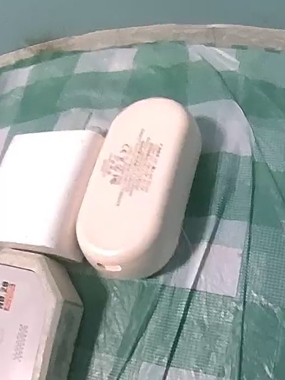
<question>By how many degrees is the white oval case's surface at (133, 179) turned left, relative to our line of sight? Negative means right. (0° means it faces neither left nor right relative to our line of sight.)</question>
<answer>19</answer>
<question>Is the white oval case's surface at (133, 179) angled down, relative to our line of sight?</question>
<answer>No</answer>
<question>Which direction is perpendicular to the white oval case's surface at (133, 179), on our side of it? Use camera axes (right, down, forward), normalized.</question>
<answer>(-0.26, -0.46, -0.85)</answer>
